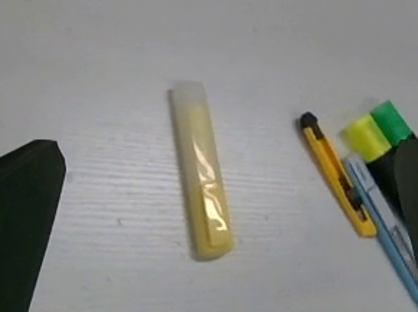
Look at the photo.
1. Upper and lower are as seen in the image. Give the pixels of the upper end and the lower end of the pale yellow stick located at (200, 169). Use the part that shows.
(185, 82) and (215, 259)
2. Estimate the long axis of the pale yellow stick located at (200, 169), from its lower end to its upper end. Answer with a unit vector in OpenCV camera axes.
(-0.17, -0.94, 0.30)
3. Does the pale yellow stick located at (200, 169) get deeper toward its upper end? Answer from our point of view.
yes
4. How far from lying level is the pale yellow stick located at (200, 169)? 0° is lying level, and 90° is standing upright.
3 degrees
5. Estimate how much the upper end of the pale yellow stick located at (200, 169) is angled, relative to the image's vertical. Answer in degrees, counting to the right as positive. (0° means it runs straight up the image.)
-10
